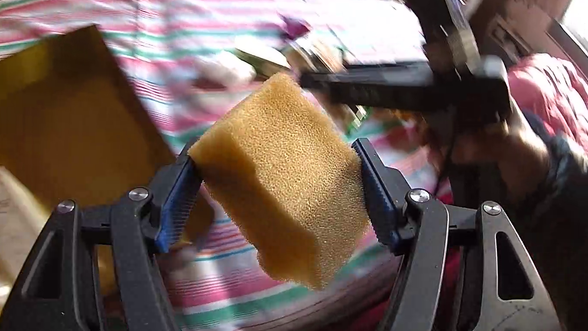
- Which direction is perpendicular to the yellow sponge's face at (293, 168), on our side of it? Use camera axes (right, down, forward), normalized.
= x=0.43, y=-0.22, z=-0.87
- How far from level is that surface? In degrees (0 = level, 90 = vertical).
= 16°.
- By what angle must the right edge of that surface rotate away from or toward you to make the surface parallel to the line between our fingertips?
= Turn it 22° toward me.
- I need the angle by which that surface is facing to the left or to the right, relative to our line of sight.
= 26° right.
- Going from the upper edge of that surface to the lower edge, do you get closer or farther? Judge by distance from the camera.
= Closer.
